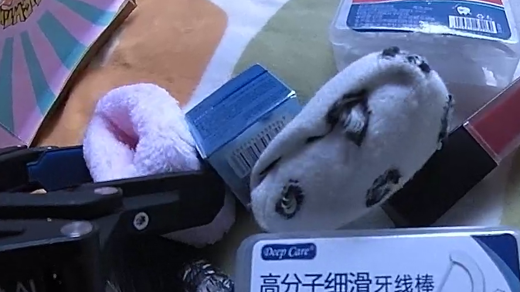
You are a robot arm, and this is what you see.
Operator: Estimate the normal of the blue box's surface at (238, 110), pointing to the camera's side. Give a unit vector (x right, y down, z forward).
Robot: x=-0.37, y=-0.54, z=-0.76
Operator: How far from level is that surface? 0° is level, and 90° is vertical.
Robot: 0 degrees
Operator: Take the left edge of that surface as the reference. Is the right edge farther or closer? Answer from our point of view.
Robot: closer
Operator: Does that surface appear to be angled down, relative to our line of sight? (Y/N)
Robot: N
